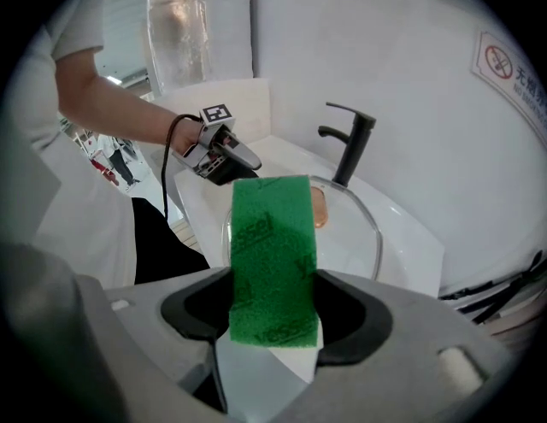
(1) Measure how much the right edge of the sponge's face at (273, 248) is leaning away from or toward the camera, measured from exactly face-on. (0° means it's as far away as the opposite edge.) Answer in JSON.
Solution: {"direction": "toward", "degrees": 2}
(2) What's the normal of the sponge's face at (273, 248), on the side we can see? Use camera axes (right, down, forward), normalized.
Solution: x=-0.03, y=-0.18, z=-0.98
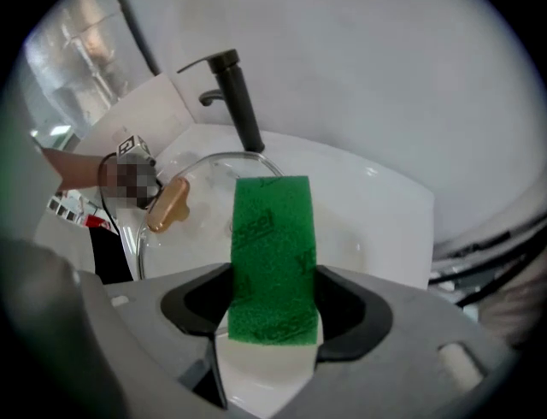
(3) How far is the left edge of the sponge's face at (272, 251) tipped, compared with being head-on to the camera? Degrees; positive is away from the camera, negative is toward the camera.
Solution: 4
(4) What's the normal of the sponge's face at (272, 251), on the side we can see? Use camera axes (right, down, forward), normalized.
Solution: x=-0.07, y=-0.28, z=-0.96
